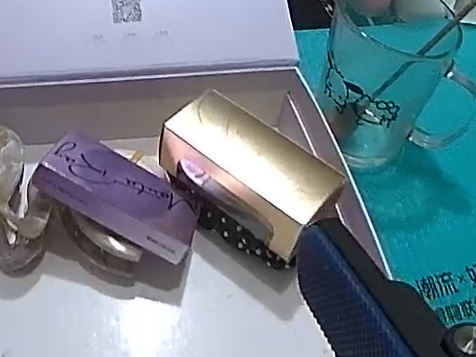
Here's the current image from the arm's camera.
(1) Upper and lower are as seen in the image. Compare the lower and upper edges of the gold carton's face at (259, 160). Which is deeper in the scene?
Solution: upper
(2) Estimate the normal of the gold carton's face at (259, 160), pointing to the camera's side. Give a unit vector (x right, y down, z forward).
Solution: [0.14, -0.60, -0.79]
